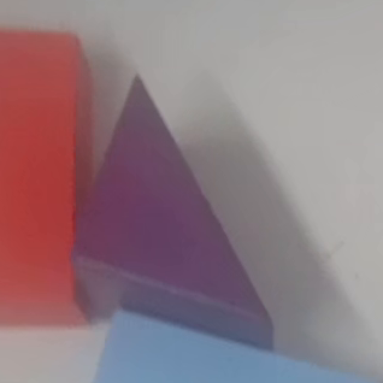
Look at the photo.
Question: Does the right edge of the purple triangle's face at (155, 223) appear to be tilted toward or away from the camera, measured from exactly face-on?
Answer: Away

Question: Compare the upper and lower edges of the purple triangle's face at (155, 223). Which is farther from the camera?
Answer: Upper

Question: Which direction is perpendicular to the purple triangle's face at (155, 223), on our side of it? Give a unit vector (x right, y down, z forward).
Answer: (0.25, -0.63, -0.74)

